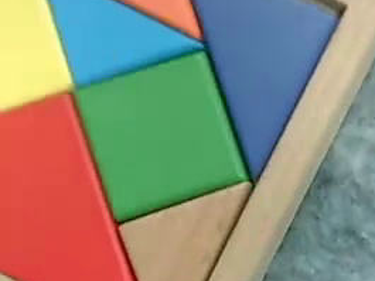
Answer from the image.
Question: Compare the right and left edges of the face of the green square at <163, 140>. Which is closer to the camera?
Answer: right

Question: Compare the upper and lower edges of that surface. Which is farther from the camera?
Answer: upper

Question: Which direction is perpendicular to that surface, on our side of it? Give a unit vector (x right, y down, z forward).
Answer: (-0.36, -0.27, -0.89)

